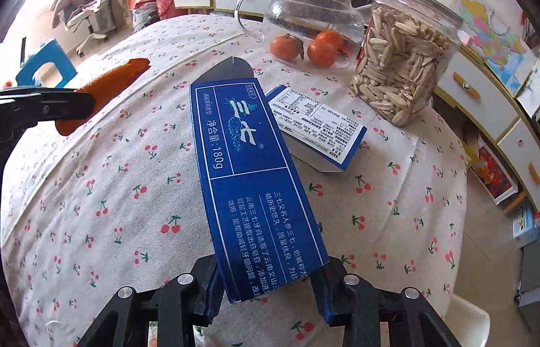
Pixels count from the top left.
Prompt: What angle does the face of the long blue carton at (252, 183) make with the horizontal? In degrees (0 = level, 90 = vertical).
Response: 8 deg.

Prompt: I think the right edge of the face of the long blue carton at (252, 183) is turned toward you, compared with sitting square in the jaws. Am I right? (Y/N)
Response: N

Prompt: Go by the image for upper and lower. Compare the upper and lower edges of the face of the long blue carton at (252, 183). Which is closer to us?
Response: Lower.

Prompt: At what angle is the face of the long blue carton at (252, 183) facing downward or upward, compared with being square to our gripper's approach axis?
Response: Up by 36 deg.

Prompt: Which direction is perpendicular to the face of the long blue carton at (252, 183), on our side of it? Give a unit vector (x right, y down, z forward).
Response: (0.16, -0.42, -0.89)

